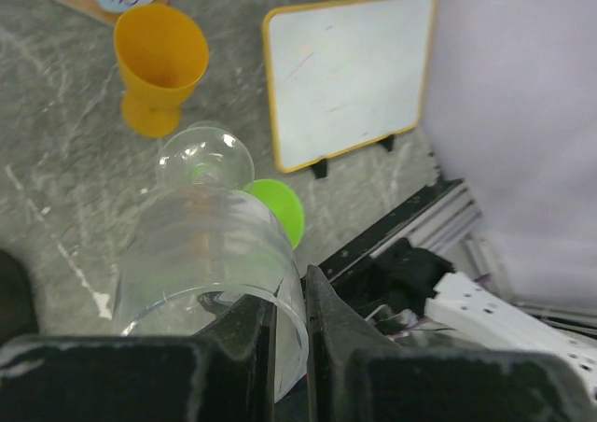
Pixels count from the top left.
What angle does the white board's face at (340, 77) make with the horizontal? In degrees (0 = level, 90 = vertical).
34 degrees
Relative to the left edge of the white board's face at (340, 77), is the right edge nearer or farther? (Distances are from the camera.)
farther
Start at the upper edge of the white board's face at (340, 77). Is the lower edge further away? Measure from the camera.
yep
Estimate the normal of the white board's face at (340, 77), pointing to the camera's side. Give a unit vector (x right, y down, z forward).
[0.56, 0.43, -0.71]
